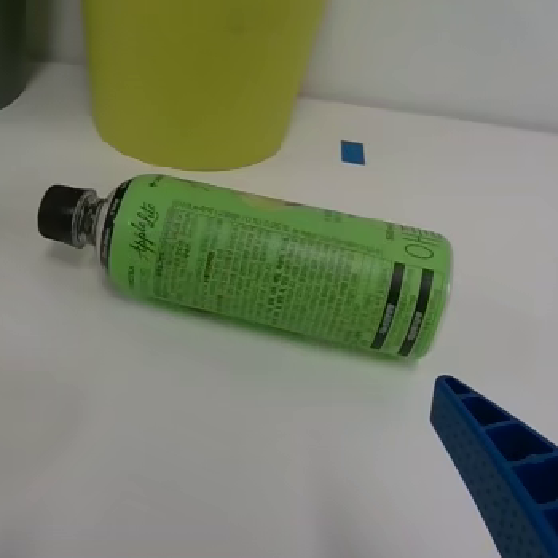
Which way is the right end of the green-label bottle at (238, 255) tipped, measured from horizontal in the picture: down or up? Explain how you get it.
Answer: Ends: right (444, 310); left (41, 203)
Result: Down
